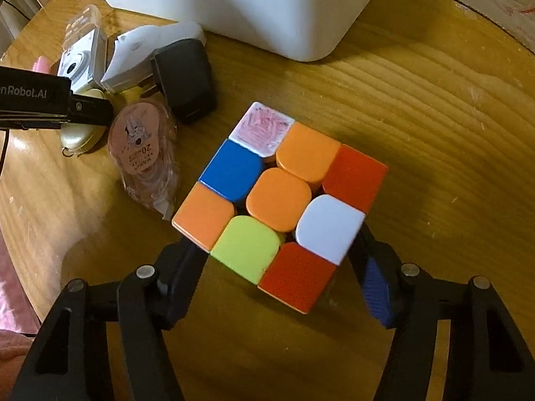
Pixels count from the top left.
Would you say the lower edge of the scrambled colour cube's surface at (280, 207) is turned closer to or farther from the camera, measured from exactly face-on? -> closer
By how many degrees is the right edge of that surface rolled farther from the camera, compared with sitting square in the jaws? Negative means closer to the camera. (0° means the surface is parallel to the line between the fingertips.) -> -5
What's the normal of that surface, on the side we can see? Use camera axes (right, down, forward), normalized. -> (-0.13, -0.20, -0.97)
